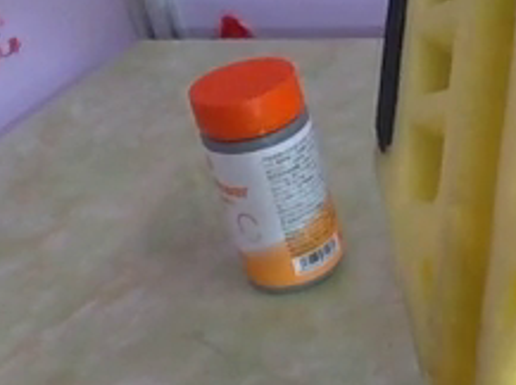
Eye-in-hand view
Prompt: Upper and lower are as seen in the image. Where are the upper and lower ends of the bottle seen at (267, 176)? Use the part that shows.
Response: (233, 63) and (301, 288)

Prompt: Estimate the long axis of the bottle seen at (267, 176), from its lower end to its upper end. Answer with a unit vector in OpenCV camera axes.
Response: x=-0.26, y=-0.86, z=-0.43

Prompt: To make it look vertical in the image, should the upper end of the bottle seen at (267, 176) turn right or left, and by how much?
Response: Turn it right by 17°.

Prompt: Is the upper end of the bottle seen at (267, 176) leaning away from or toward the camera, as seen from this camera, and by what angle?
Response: Toward by 25°.

